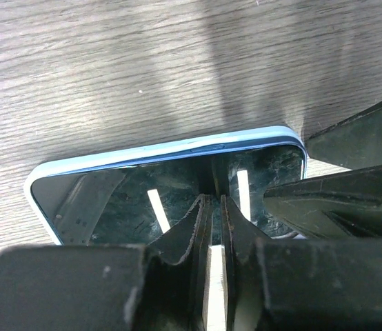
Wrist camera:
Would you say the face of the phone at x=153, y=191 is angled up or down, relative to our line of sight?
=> down
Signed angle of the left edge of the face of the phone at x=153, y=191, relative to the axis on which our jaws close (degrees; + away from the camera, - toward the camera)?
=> -6
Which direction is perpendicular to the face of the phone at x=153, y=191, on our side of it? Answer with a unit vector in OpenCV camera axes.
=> x=0.02, y=0.52, z=-0.85
